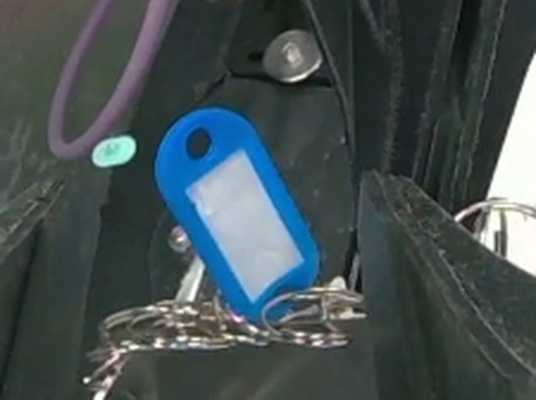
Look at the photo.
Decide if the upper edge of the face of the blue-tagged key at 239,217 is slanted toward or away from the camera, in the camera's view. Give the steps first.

Normal (right, down, forward): x=0.27, y=0.36, z=-0.89
Result: Toward.

